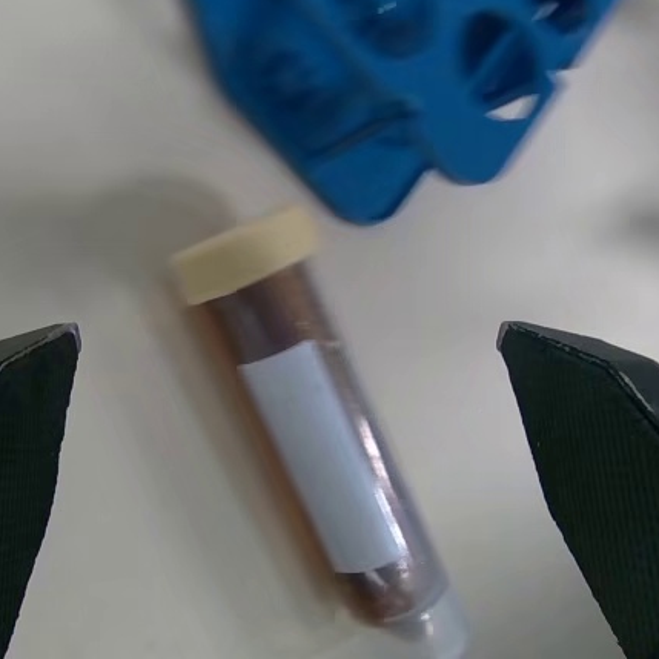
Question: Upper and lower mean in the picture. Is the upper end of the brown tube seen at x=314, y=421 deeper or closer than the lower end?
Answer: closer

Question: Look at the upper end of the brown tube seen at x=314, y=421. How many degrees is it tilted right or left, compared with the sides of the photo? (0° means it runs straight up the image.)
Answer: 25 deg left

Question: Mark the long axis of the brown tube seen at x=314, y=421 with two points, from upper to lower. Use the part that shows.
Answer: x=225, y=231 and x=418, y=642

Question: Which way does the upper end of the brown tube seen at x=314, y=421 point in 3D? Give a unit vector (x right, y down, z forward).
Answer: (-0.40, -0.89, -0.23)

